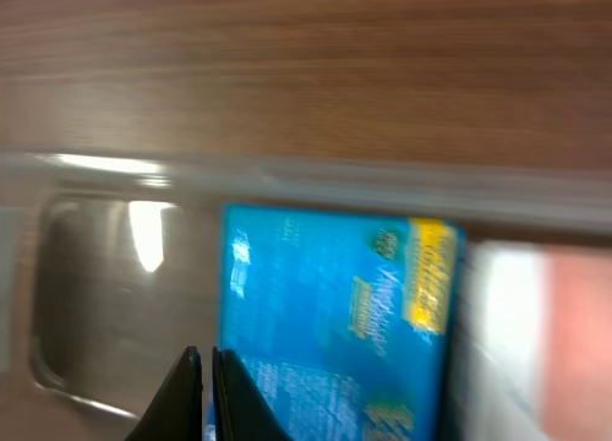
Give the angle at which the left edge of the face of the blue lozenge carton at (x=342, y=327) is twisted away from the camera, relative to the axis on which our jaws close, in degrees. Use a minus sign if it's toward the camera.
18
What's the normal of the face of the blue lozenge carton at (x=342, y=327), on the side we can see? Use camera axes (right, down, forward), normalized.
x=-0.10, y=-0.03, z=-0.99
